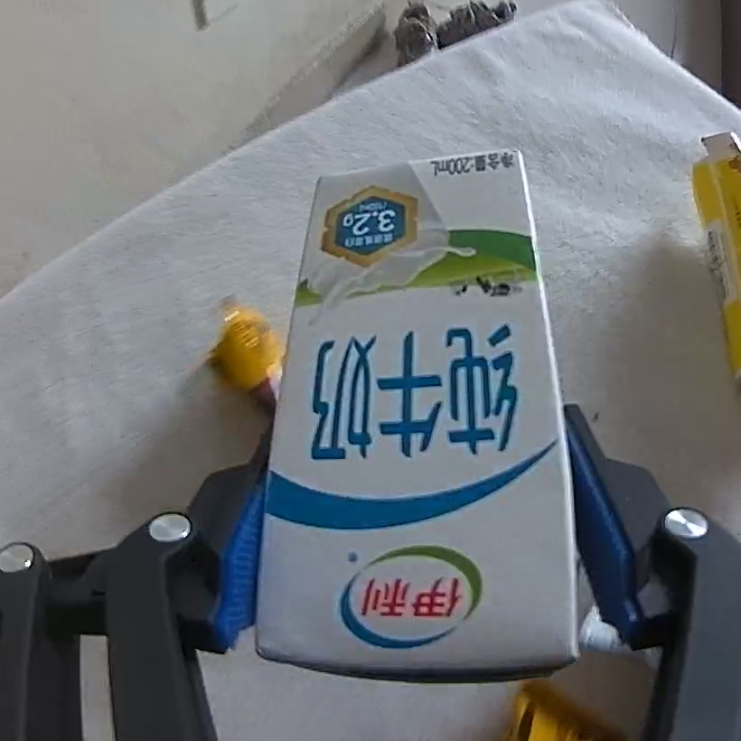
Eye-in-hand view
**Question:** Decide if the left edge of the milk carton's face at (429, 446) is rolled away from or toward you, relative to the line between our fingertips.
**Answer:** away from me

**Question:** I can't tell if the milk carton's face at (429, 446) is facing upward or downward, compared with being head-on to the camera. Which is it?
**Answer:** upward

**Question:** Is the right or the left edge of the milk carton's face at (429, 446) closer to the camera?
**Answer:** the right edge

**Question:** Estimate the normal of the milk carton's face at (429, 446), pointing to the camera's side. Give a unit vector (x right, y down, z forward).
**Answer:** [-0.24, -0.44, -0.86]

